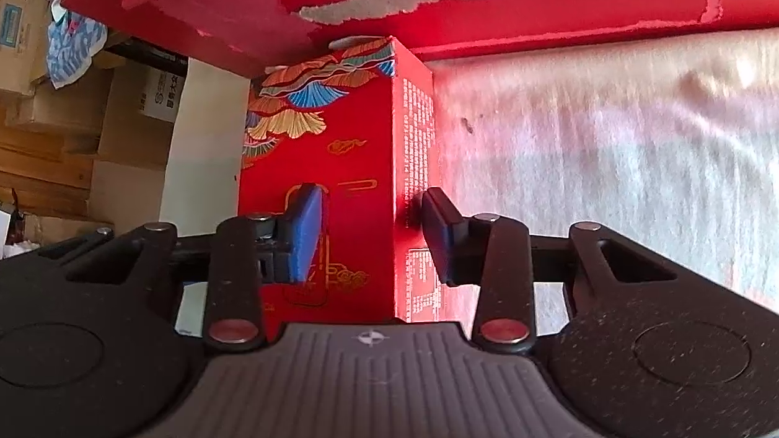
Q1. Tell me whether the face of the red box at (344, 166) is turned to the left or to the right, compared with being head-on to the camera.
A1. Left.

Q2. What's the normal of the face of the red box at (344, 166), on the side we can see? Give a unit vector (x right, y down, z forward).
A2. x=-0.46, y=-0.05, z=-0.89

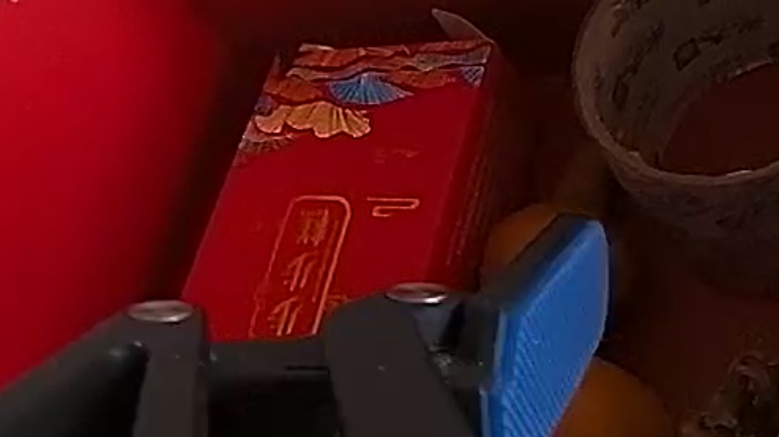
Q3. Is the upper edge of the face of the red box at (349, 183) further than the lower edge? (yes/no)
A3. Yes.

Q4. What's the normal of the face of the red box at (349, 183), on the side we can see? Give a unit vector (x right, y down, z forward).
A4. x=-0.48, y=-0.48, z=-0.73

